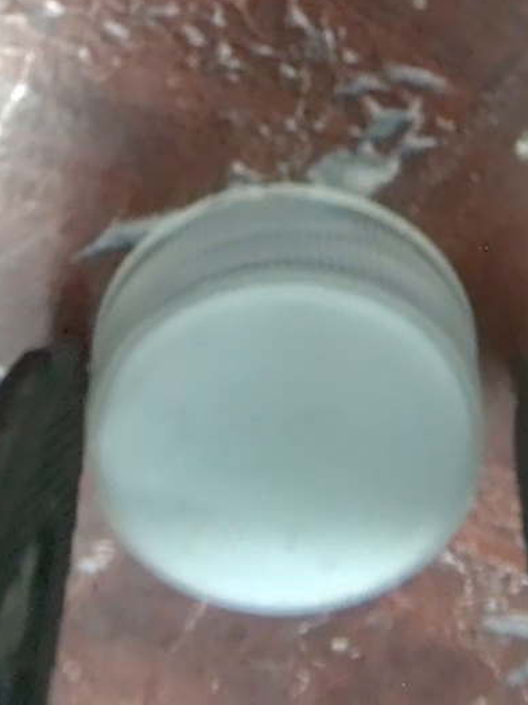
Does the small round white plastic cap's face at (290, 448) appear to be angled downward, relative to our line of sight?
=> Yep
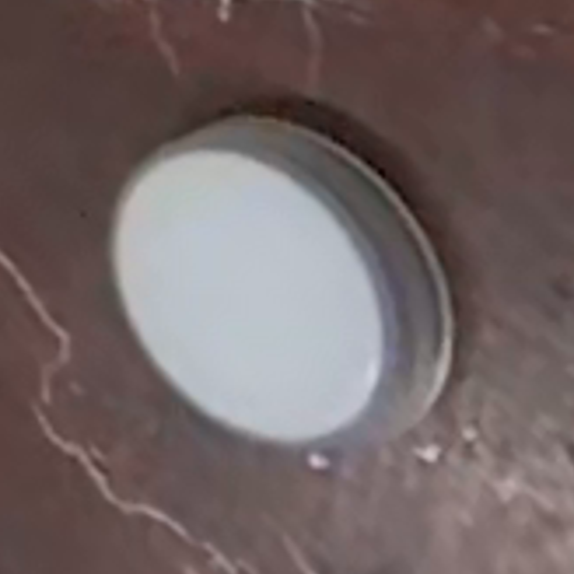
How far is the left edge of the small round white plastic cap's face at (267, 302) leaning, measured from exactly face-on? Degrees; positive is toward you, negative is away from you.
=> -30
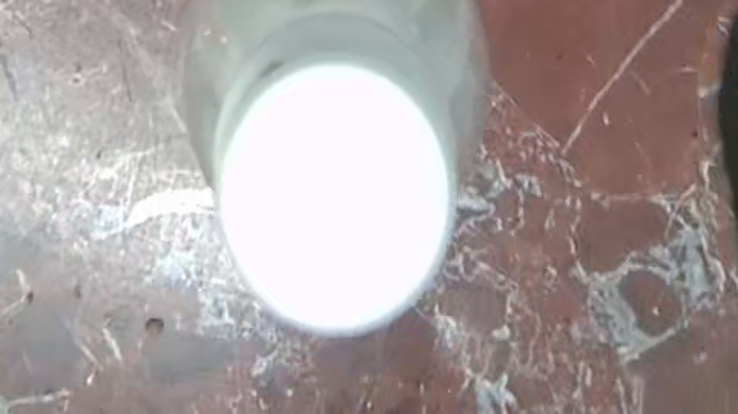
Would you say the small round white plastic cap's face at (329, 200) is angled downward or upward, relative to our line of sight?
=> Down
